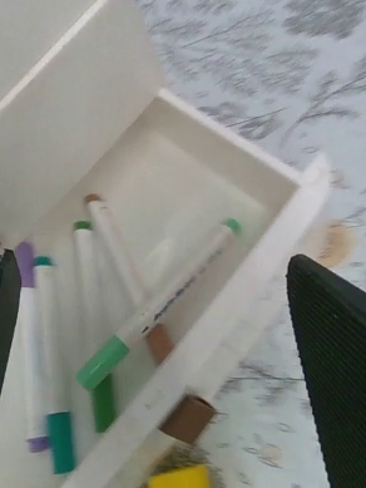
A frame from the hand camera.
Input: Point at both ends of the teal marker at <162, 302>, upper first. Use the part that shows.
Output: <239, 224> and <81, 384>
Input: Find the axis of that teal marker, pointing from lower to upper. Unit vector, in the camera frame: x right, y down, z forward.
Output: (0.70, -0.69, 0.21)
